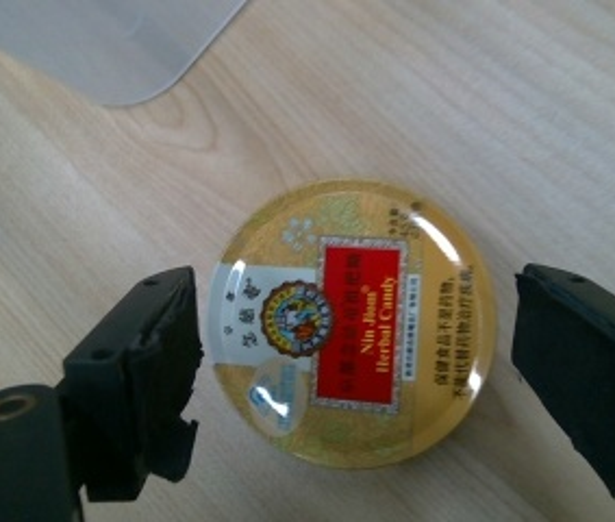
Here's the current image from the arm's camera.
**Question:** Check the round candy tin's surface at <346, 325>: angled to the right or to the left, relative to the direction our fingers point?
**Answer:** to the left

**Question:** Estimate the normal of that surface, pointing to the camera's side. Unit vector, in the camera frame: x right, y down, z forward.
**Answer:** x=-0.17, y=-0.06, z=-0.98

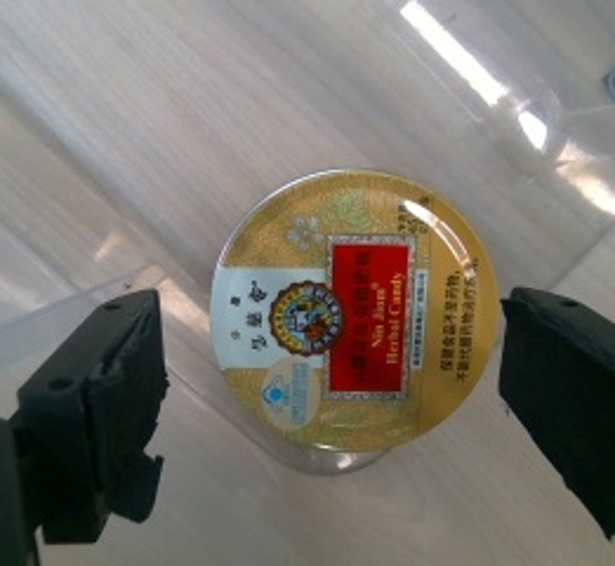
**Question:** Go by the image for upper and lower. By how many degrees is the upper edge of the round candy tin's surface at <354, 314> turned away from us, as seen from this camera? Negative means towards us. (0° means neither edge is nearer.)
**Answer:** -12

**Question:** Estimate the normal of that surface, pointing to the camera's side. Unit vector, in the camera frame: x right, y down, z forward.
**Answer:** x=0.04, y=0.15, z=-0.99

